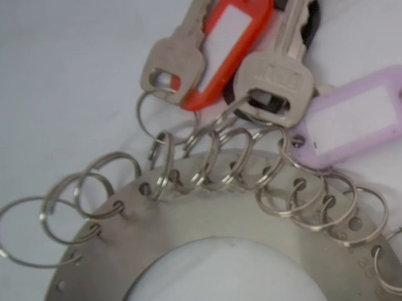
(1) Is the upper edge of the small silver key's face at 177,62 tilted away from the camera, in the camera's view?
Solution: Yes
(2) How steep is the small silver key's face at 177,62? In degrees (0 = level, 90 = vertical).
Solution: 3 degrees
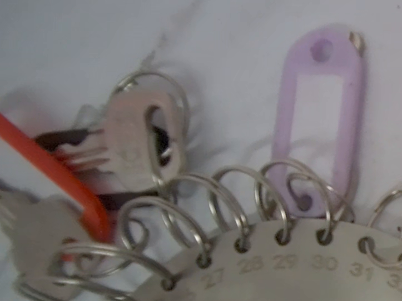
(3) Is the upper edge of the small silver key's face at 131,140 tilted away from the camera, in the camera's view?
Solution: Yes
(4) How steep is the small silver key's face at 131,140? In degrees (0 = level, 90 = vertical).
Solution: 5 degrees
